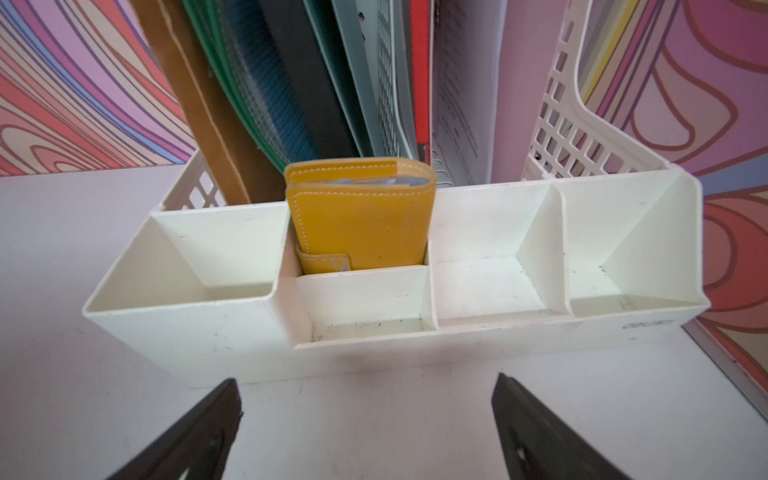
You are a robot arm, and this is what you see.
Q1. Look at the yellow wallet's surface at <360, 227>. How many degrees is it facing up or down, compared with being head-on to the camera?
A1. down by 38°

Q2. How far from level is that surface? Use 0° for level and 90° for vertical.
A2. 85°

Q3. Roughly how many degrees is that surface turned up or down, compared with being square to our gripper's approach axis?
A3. down by 14°

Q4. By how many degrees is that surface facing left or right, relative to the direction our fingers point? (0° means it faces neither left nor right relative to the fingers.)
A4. left by 1°

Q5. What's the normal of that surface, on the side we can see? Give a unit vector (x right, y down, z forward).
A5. [0.02, 0.65, -0.76]

